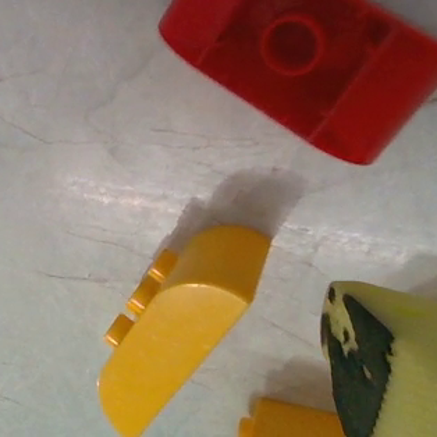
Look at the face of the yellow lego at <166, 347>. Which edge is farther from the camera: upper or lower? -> Lower
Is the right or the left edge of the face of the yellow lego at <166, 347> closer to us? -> Right
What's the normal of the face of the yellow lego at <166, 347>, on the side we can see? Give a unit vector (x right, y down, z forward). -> [-0.24, 0.43, -0.87]
